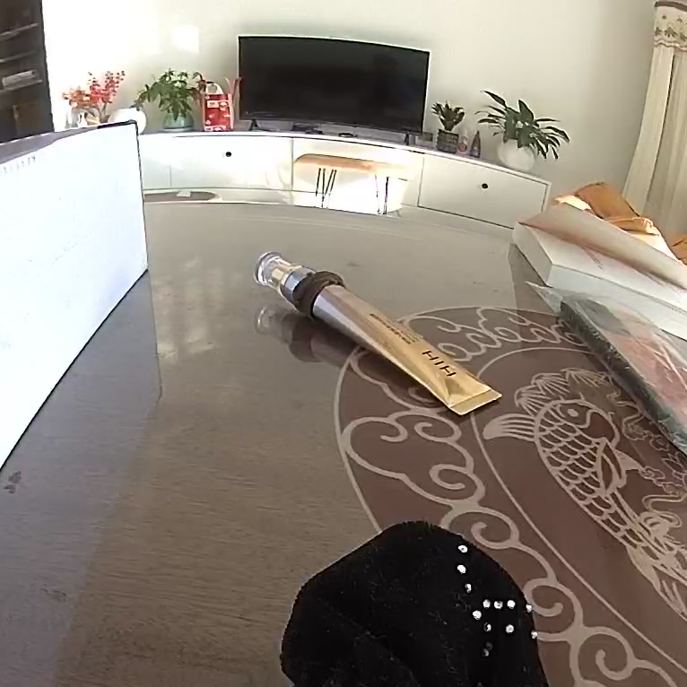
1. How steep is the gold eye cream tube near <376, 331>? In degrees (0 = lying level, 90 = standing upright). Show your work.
Ends: left <258, 260>; right <487, 413>
Axis, right to left (right, down, forward): (-0.71, -0.50, 0.50)
Up: (0.11, -0.89, -0.44)
Result: 8 degrees
